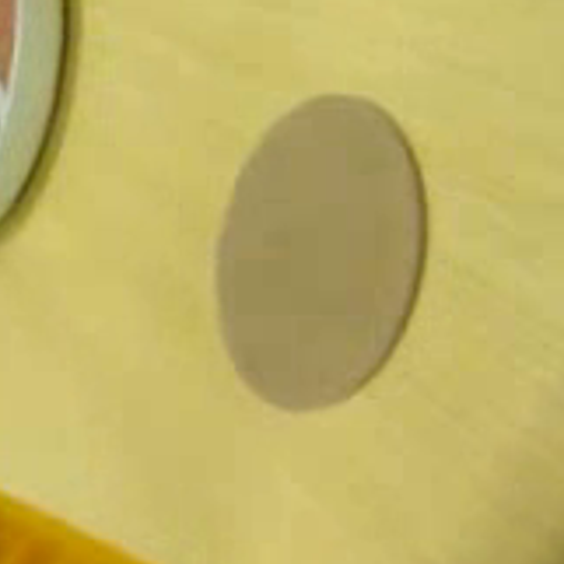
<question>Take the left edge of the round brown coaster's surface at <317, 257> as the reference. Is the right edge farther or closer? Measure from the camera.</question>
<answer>Closer</answer>
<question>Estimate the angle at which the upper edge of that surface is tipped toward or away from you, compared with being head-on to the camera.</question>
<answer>Away by 8 degrees</answer>
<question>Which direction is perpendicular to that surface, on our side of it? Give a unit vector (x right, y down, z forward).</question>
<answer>[-0.86, -0.07, -0.50]</answer>
